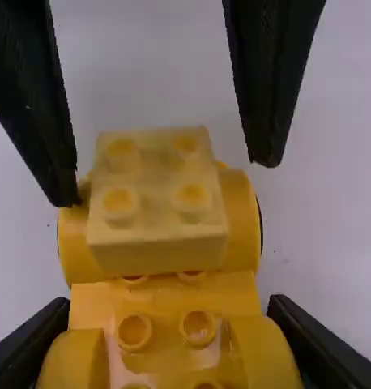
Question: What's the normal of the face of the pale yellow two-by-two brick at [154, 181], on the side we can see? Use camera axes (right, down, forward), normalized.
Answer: (0.02, -0.48, -0.88)

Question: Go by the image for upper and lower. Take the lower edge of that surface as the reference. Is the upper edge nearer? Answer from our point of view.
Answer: no

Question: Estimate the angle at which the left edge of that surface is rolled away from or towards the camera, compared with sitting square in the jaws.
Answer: 0 degrees

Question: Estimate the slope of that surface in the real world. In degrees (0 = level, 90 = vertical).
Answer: 4 degrees

